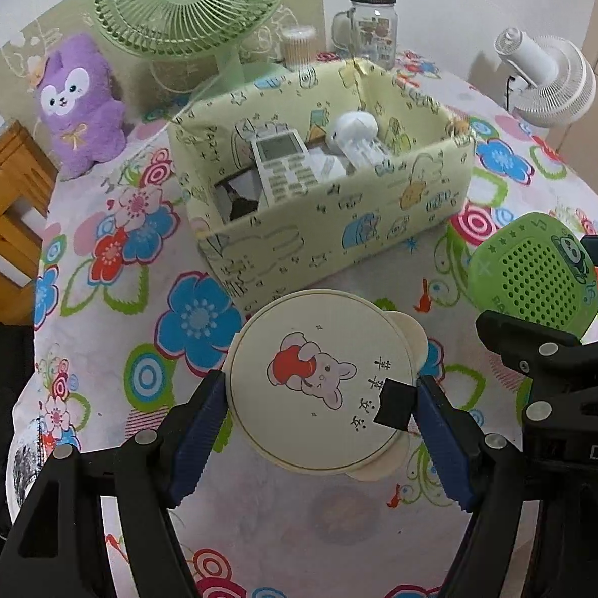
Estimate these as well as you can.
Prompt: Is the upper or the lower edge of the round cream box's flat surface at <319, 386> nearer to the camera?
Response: Lower

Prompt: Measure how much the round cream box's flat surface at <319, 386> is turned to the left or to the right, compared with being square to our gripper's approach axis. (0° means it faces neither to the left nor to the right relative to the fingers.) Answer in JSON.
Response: {"direction": "left", "degrees": 1}

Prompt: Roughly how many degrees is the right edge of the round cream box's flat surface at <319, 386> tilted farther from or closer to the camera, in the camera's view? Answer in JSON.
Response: {"direction": "none", "degrees": 0}

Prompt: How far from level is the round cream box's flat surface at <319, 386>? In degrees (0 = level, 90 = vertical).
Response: 4°

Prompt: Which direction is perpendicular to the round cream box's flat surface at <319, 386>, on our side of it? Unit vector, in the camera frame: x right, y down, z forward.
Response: (-0.06, -0.41, -0.91)

